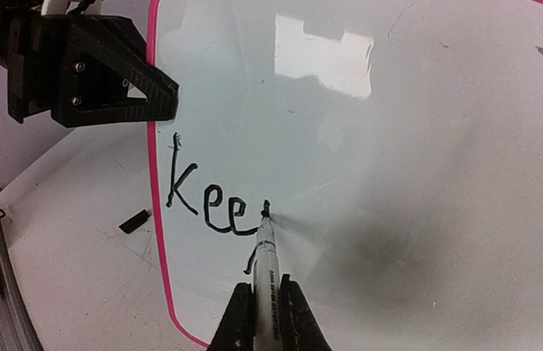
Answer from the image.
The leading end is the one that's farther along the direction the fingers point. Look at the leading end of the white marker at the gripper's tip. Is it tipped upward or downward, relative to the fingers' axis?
down
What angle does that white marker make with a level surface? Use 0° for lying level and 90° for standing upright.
30 degrees
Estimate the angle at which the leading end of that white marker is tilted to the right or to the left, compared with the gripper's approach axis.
left by 1 degree
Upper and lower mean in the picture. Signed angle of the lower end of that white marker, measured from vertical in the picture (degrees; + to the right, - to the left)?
2
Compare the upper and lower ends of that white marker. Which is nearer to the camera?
lower
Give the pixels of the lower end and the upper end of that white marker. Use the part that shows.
column 269, row 350 and column 264, row 200
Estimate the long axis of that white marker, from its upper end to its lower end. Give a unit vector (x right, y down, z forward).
(0.03, 0.33, -0.94)
